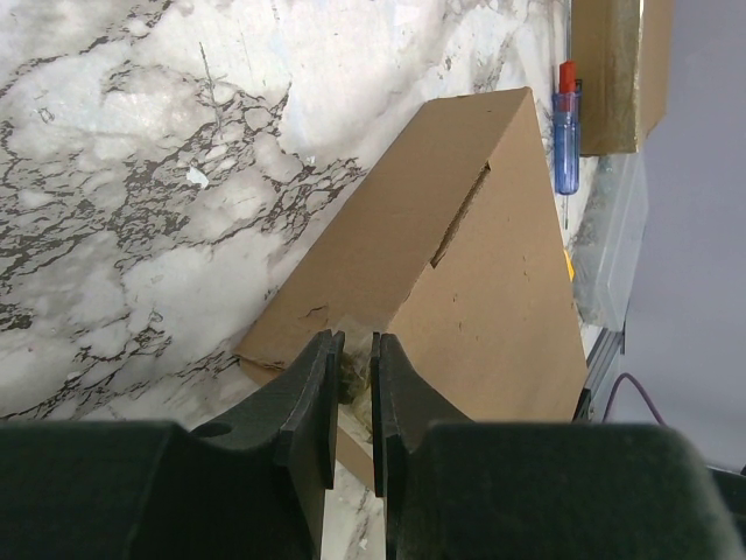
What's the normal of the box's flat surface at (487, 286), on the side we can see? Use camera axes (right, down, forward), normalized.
x=0.78, y=0.10, z=-0.62
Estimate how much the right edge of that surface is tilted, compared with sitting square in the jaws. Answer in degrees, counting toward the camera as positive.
-52
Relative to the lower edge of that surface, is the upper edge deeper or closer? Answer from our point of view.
closer
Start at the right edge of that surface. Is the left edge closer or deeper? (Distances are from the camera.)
closer
